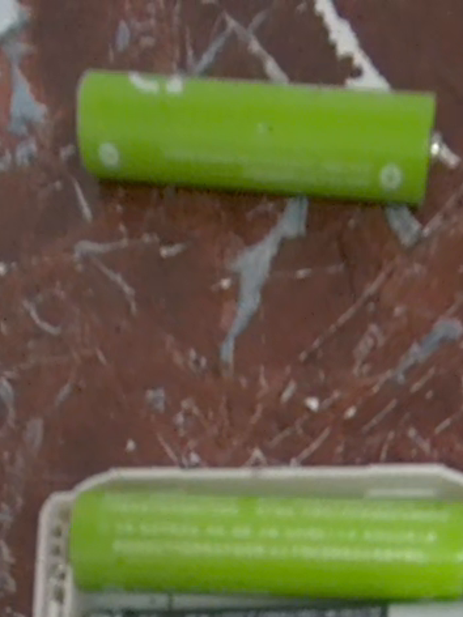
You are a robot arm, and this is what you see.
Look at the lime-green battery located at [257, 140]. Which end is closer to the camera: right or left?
The right end
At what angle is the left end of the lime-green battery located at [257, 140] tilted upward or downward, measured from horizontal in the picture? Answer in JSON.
{"direction": "up", "degrees": 6}
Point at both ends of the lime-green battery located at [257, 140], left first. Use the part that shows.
[77, 119] and [434, 159]
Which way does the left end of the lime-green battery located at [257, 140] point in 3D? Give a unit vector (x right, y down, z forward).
(-0.98, -0.10, 0.17)
